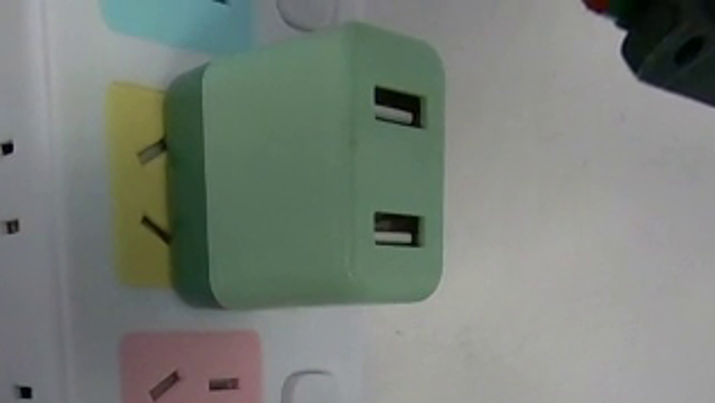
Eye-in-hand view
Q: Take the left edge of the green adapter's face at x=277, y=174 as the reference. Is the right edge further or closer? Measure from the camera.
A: Closer.
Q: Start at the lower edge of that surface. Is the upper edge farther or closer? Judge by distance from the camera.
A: Farther.
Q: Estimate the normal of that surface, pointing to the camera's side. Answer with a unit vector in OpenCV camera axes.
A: [-0.61, -0.12, -0.78]
